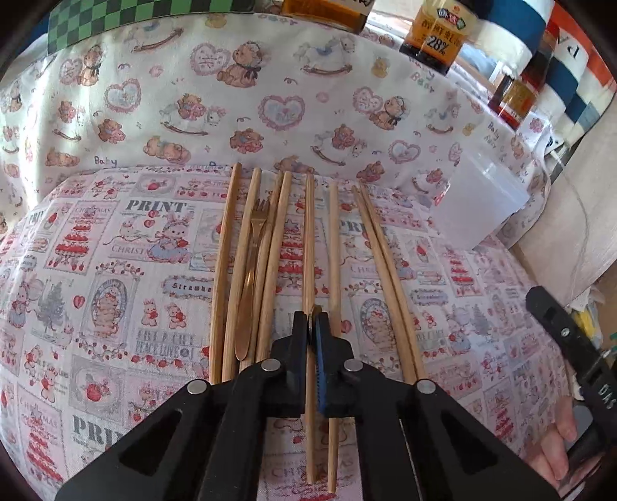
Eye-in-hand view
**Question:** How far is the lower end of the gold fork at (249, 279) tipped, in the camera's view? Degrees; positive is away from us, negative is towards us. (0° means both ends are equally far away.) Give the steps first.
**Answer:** Ends: lower (241, 360); upper (262, 198)
Axis, upper to lower (right, down, forward): (0.02, 0.78, -0.62)
Result: -35

